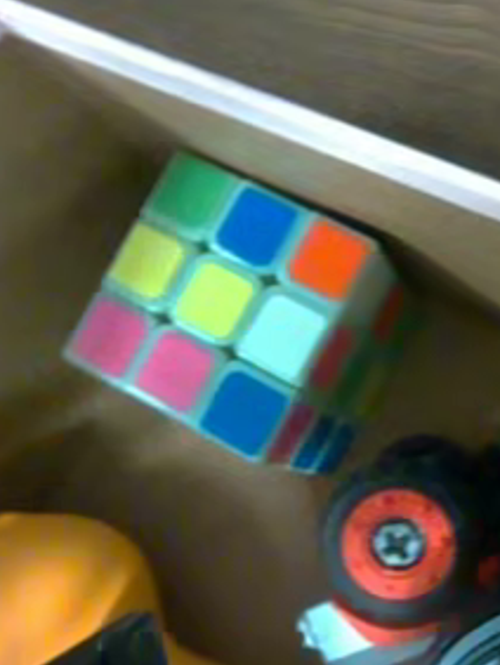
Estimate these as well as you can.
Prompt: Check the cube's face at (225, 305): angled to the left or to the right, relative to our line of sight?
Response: to the left

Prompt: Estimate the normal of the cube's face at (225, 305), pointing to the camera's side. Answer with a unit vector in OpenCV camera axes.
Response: [-0.38, -0.21, -0.90]

